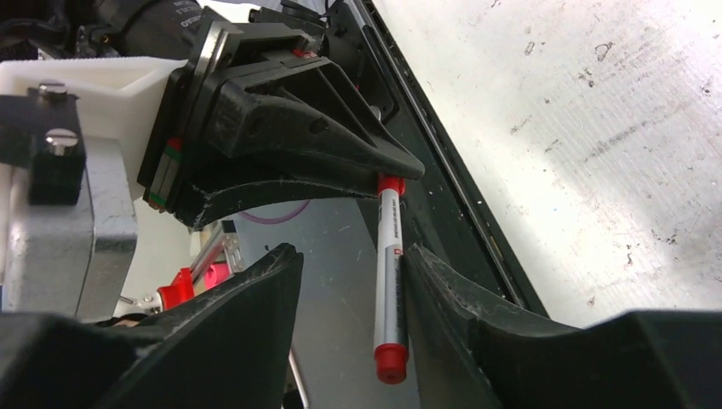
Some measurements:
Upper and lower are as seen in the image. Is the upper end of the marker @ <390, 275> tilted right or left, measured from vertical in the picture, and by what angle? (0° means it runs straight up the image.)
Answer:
left by 2 degrees
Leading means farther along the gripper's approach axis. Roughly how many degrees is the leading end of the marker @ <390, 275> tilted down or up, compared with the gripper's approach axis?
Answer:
down by 16 degrees
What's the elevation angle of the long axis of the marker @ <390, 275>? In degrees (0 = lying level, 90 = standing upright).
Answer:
36 degrees
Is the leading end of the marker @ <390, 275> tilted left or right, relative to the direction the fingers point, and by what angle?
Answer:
right by 3 degrees
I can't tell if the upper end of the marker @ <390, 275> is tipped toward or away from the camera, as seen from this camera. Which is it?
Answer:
away
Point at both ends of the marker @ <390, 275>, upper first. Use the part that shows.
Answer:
<387, 175> and <393, 383>
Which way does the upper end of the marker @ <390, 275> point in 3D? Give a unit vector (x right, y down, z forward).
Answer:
x=0.05, y=-0.55, z=0.83
